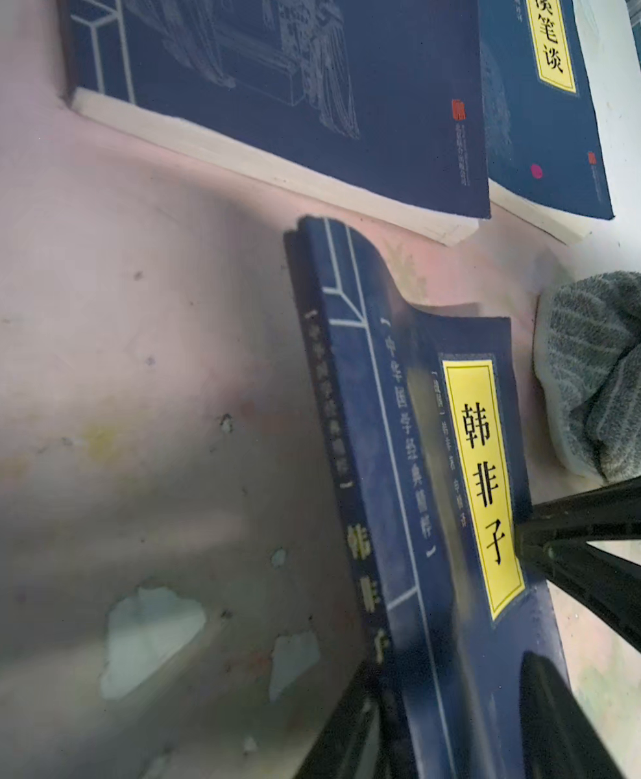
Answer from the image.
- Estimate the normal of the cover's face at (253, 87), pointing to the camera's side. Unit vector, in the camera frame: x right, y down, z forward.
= x=0.44, y=-0.16, z=-0.88
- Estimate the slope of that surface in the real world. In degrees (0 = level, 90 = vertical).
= 6°
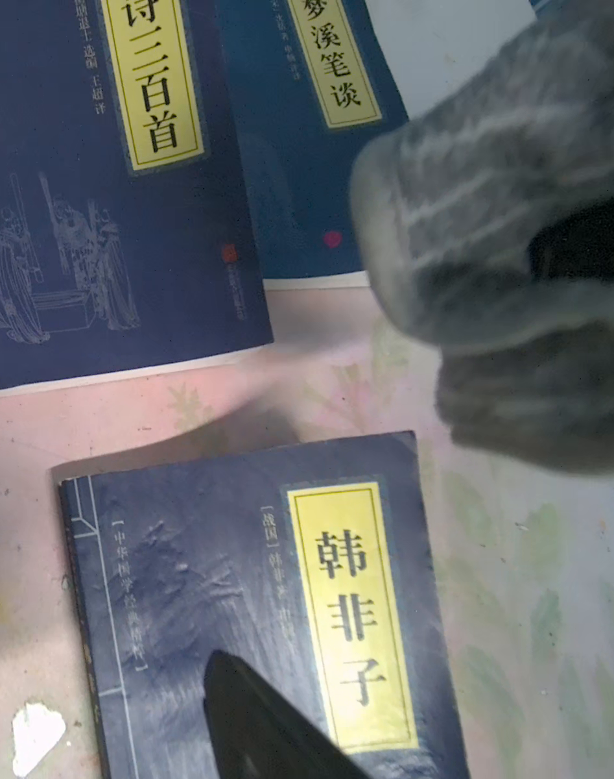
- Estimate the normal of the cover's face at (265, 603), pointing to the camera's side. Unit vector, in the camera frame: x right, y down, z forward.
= x=0.58, y=-0.13, z=-0.81
